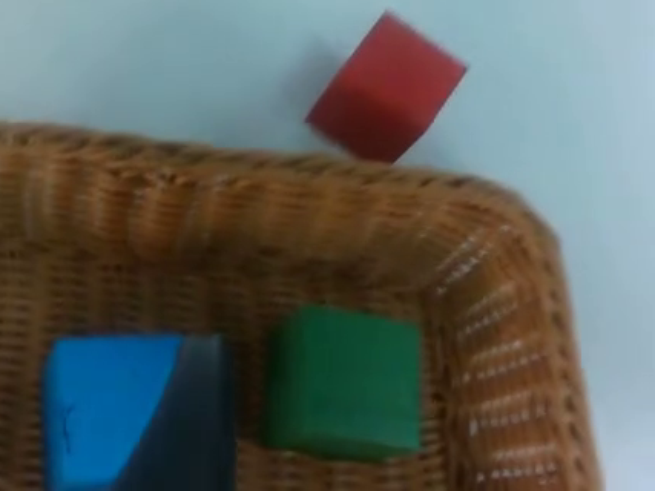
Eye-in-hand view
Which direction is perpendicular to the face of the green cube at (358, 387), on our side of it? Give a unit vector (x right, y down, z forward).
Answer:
(0.35, -0.33, -0.88)
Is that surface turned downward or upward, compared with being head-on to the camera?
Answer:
upward
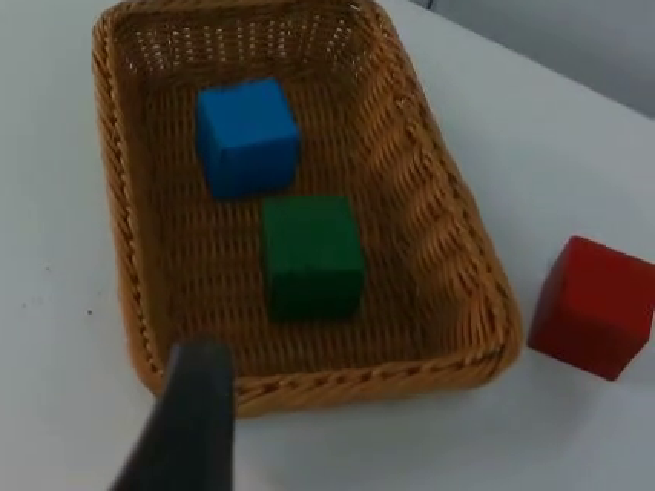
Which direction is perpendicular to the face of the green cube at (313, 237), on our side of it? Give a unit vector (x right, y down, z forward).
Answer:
(0.14, -0.57, -0.81)
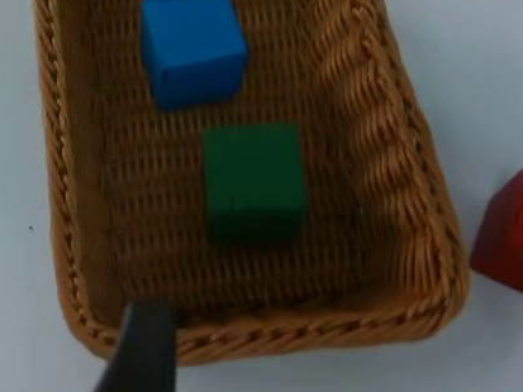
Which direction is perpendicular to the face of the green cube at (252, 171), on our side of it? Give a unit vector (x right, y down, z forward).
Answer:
(0.14, -0.39, -0.91)
